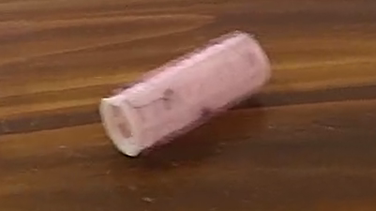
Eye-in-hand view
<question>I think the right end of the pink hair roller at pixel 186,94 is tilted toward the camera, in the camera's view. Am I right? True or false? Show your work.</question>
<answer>Ends: right 264,52; left 108,136
Axis, left to right (right, down, forward): [0.78, -0.42, 0.46]
Result: False.</answer>
